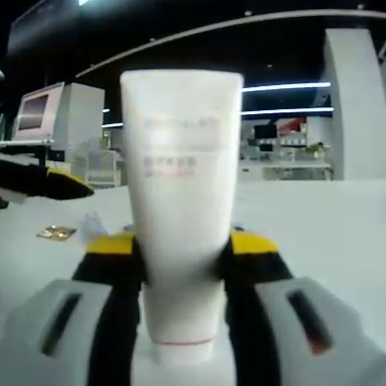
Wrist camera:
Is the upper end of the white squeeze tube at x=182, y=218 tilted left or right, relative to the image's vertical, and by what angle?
Left by 1 degree.
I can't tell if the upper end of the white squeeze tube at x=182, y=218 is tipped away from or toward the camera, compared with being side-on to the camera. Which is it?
Toward.
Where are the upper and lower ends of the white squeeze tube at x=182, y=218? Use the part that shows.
x=181, y=69 and x=184, y=363
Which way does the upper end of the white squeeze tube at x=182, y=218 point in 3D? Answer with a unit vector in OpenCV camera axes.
[0.00, -0.97, -0.26]
